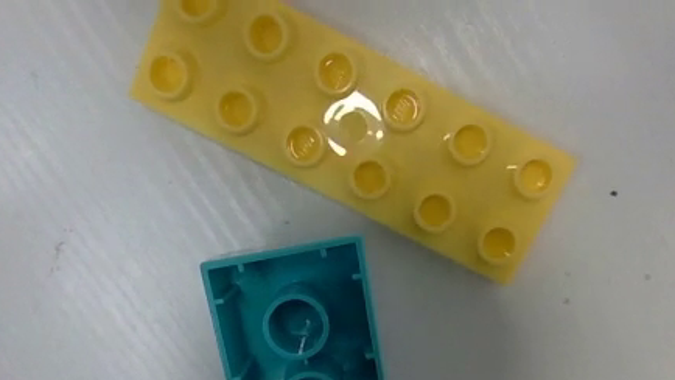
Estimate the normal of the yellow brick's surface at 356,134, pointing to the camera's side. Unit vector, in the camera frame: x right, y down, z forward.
x=-0.01, y=-0.03, z=-1.00

